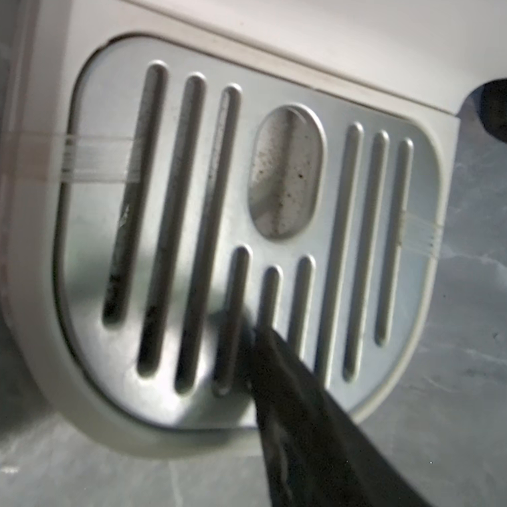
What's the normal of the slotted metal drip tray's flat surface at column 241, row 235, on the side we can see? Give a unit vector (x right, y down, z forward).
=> [0.61, 0.24, -0.76]
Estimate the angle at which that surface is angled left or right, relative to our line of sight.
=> 37° right
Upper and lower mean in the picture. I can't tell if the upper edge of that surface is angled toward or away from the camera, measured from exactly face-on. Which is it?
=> toward the camera
